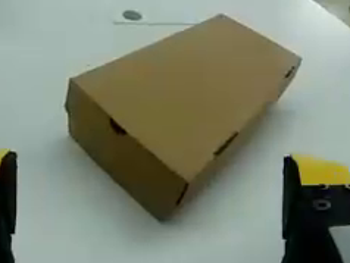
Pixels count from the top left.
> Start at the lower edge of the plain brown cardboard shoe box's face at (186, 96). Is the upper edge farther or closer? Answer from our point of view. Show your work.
Normal (right, down, forward): (0.23, -0.65, -0.73)
Result: Farther
